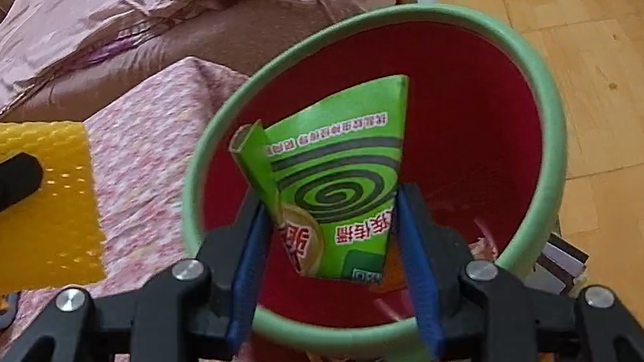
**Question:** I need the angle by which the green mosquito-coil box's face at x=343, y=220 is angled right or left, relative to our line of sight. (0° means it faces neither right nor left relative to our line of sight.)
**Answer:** 9° left.

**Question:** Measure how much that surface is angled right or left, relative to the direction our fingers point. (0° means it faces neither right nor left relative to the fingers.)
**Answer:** 14° left.

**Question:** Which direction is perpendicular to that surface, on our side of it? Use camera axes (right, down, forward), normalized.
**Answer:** (-0.21, -0.19, -0.96)

